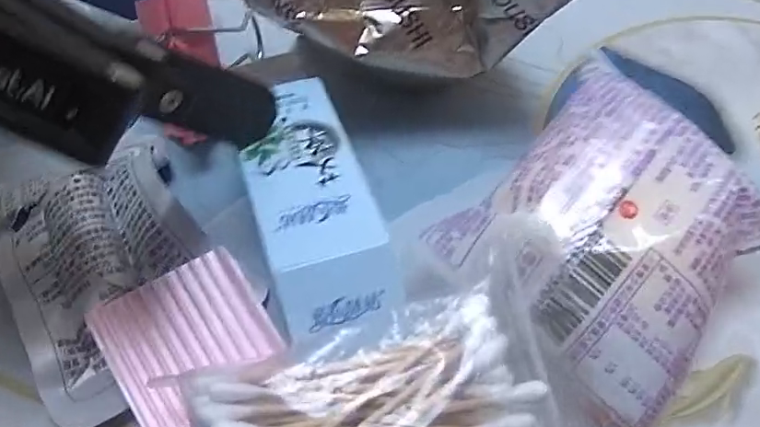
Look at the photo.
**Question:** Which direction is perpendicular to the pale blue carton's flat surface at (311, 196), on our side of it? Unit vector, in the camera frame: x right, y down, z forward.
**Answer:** (-0.04, -0.64, -0.77)

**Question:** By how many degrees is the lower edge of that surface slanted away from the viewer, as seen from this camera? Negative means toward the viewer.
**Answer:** -41

